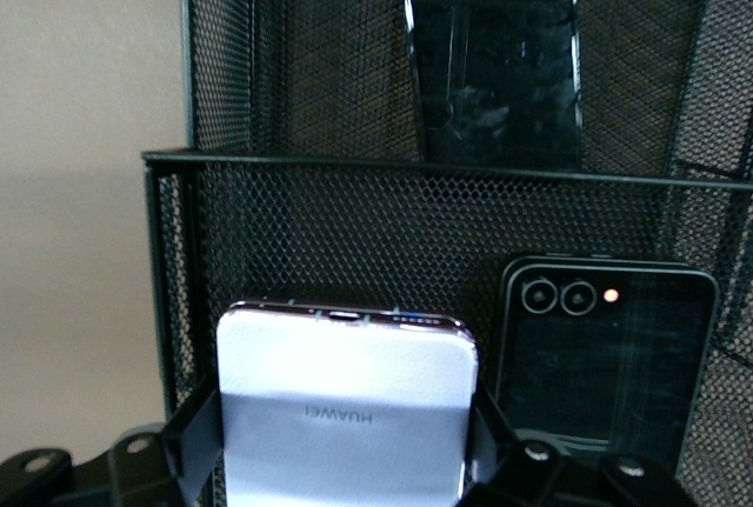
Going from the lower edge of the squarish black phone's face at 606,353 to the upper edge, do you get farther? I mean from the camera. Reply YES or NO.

NO

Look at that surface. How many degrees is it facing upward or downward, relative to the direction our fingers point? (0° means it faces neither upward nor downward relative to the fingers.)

Down by 6 deg

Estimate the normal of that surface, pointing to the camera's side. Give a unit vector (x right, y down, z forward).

x=-0.04, y=0.28, z=-0.96

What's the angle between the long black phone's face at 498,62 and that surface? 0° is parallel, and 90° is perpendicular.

1 deg

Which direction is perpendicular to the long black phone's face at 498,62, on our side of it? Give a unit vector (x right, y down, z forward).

x=-0.05, y=0.28, z=-0.96

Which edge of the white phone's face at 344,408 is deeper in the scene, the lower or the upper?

Lower

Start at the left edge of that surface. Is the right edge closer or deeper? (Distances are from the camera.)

Closer

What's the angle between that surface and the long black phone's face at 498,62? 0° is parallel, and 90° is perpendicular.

3 deg

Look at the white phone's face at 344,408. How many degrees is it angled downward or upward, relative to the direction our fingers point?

Down by 5 deg

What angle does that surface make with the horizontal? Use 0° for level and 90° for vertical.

5 deg

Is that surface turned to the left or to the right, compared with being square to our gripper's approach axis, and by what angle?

Left by 6 deg

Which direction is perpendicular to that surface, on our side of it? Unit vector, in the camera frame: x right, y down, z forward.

x=-0.09, y=0.26, z=-0.96

